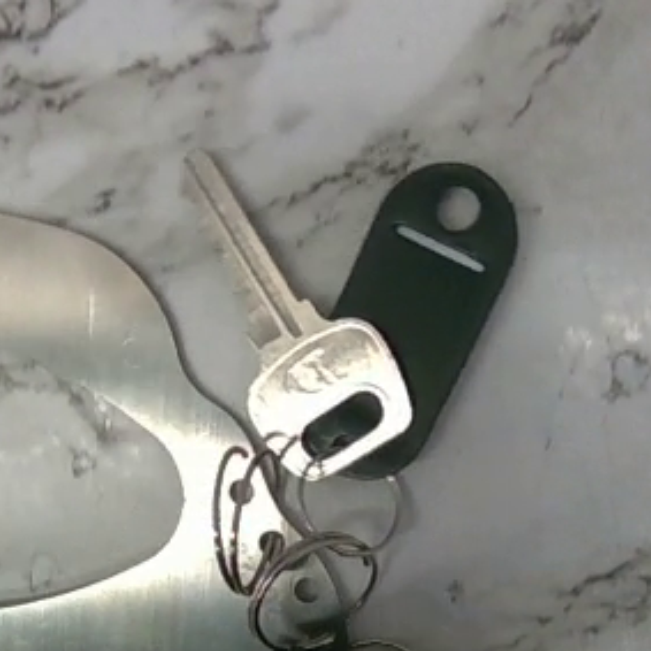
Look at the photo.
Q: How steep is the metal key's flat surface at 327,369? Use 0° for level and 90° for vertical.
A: 4 deg
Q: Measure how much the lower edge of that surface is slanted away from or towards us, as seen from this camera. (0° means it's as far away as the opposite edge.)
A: away by 7 deg
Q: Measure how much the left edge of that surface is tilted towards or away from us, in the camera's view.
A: away by 11 deg
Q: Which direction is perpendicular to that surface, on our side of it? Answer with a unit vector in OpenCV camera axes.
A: x=-0.19, y=0.07, z=-0.98
